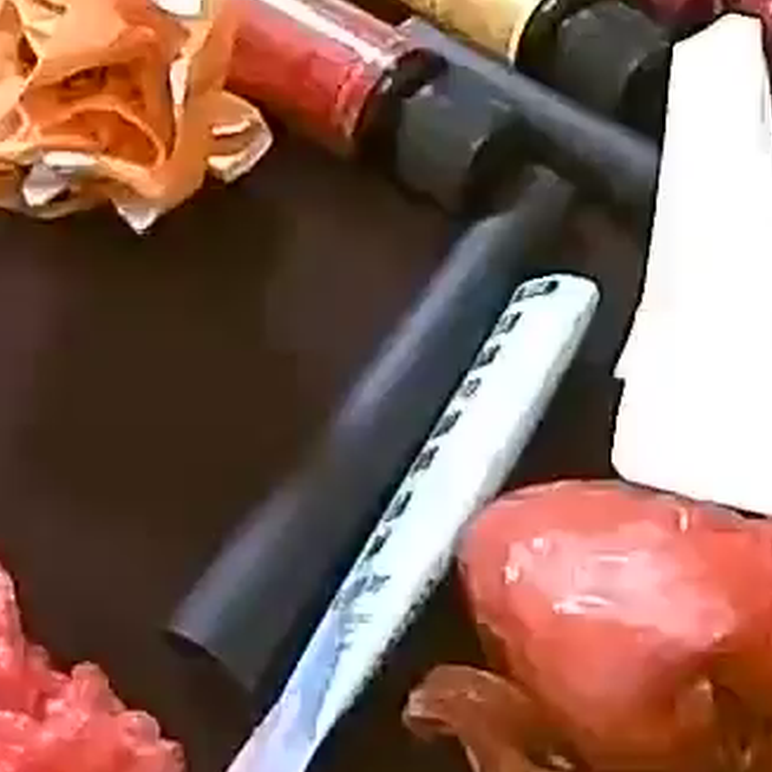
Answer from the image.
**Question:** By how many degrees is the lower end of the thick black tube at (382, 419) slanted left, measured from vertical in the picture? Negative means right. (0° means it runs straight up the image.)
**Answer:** 34

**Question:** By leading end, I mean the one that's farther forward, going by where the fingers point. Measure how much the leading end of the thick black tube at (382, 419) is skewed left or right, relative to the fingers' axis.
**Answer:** 32° right.

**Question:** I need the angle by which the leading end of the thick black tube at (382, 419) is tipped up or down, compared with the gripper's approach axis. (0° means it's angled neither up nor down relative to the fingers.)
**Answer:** 27° up.

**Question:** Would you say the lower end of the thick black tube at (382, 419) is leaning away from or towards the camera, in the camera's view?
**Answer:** Towards.

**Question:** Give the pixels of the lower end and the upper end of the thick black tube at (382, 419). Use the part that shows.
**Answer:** (210, 666) and (549, 167)

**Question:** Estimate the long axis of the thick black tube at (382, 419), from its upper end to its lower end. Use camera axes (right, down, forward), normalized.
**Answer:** x=-0.50, y=0.74, z=-0.45

